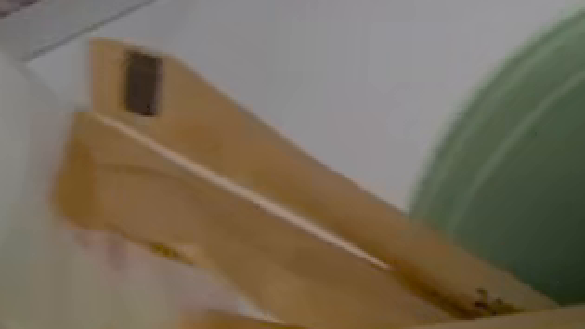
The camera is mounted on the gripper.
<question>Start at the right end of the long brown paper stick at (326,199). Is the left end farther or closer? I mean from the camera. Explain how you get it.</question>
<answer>Ends: left (83,57); right (539,323)
Axis, right to left (right, down, forward): (-0.78, -0.42, -0.46)
Result: Closer</answer>
